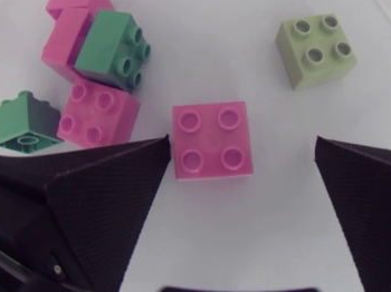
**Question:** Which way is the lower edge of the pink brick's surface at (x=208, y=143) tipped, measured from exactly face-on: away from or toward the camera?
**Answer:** toward

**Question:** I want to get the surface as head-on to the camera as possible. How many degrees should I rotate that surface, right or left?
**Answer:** turn it right by 5°

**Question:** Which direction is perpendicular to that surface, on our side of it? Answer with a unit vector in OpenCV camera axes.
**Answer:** (-0.13, -0.13, -0.98)

